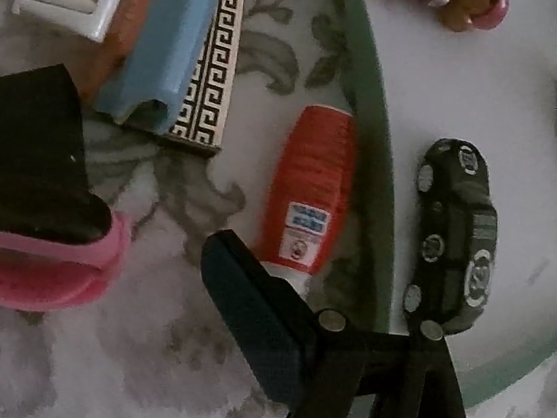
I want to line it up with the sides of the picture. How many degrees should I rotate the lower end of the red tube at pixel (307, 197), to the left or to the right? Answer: Turn it to the right by 16°
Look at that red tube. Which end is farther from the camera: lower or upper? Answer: The upper end
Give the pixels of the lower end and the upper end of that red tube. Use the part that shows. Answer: (277, 286) and (328, 106)
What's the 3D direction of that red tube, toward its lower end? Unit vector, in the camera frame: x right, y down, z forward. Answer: (-0.29, 0.94, -0.18)
